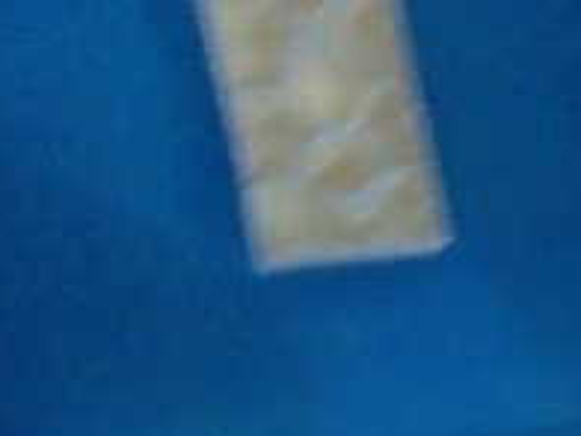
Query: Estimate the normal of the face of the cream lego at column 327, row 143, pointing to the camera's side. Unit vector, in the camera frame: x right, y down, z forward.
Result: [-0.21, -0.36, -0.91]
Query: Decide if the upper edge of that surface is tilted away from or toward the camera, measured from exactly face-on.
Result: away
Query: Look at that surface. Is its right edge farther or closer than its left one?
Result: closer
